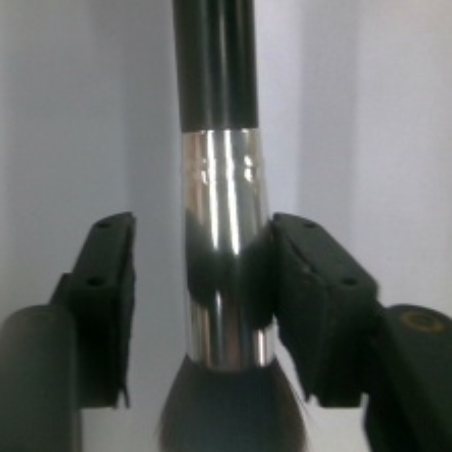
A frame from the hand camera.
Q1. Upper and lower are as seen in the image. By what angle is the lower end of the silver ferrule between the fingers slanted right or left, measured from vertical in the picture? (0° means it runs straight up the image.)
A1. Right by 3 deg.

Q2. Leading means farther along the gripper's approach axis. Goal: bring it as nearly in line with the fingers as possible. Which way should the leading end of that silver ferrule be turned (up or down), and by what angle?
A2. Turn it down by 75 deg.

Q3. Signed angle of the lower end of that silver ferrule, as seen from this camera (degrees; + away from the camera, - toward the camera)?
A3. 7

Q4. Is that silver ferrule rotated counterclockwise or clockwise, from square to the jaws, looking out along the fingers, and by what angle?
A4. Counterclockwise by 4 deg.

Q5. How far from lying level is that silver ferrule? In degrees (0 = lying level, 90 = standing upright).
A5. 2 deg.

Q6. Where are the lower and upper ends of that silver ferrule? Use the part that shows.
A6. [232, 369] and [219, 130]

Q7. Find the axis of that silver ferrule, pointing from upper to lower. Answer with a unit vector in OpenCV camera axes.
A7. x=0.05, y=1.00, z=0.07

